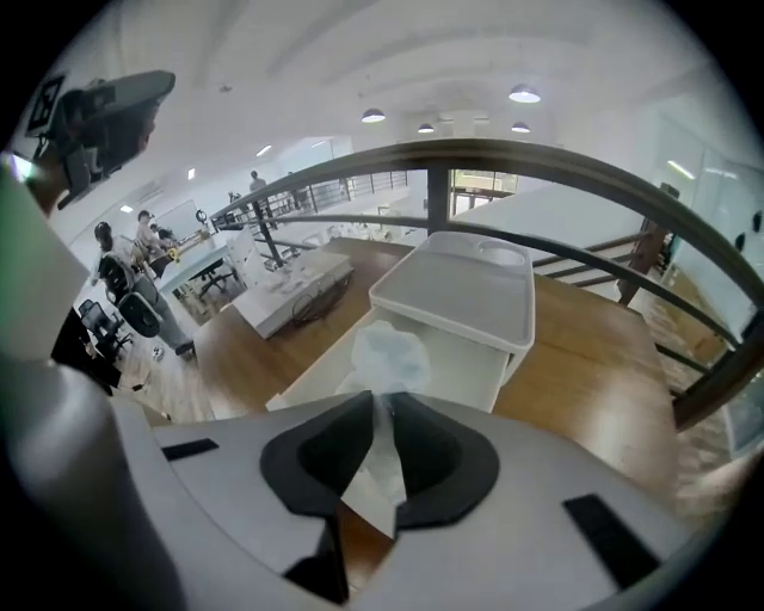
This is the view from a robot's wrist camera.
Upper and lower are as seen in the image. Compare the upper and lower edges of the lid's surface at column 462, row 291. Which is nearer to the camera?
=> lower
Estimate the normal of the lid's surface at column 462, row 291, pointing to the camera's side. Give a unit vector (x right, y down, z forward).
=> [-0.13, -0.74, -0.66]
